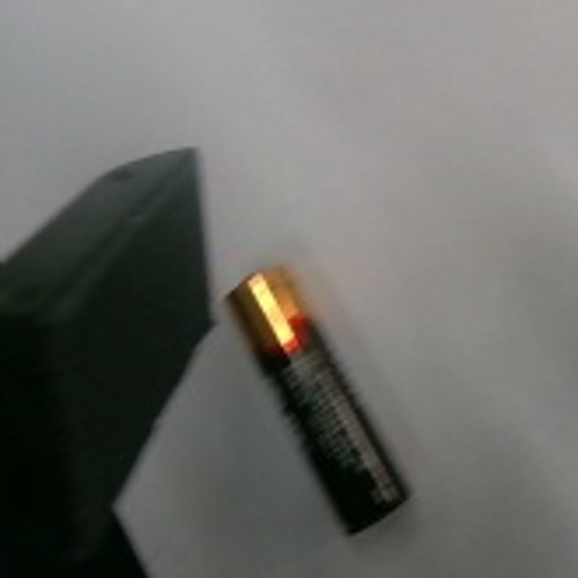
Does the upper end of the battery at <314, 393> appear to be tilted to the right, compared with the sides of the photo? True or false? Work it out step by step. Ends: upper <253, 273>; lower <379, 519>
Result: False.
